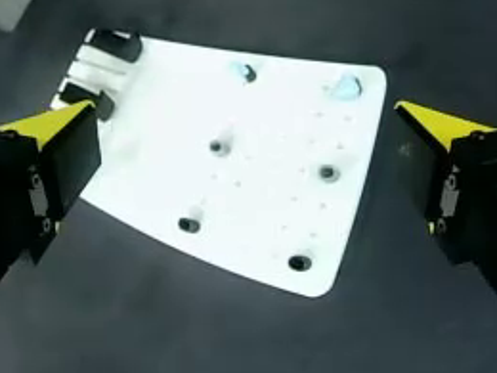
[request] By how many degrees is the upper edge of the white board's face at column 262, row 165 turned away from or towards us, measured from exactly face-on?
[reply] away by 15°
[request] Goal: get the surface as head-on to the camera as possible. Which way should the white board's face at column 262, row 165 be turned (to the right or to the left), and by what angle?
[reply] turn it right by 21°
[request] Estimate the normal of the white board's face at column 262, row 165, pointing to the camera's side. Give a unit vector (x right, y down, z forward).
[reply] (-0.38, -0.19, -0.91)
